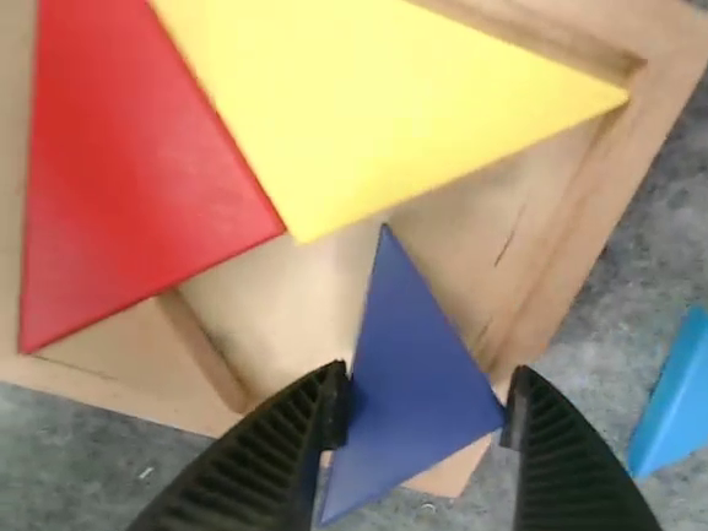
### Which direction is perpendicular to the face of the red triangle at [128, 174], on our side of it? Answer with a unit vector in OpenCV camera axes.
[-0.10, 0.38, -0.92]

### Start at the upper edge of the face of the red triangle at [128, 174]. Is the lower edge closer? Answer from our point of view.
no

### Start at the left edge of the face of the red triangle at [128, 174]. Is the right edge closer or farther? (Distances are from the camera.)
closer

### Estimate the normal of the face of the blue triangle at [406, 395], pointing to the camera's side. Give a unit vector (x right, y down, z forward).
[-0.19, 0.14, -0.97]

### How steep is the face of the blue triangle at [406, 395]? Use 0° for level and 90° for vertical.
17 degrees

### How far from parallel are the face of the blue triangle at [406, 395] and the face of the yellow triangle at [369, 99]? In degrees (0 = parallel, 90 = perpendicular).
15 degrees

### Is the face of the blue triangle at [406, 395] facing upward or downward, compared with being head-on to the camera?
down

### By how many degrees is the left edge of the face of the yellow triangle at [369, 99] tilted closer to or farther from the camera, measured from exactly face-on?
4 degrees farther

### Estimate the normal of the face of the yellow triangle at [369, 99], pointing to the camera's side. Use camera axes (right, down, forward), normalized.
[-0.09, 0.37, -0.92]

